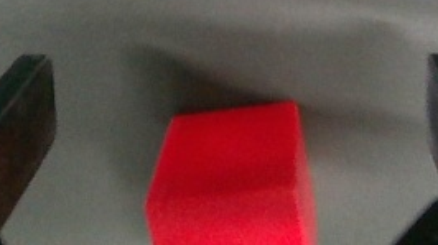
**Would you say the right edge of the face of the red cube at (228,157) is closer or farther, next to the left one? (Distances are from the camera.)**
closer

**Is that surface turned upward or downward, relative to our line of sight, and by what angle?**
upward by 56 degrees

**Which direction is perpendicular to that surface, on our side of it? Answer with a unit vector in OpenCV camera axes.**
x=-0.14, y=-0.85, z=-0.51

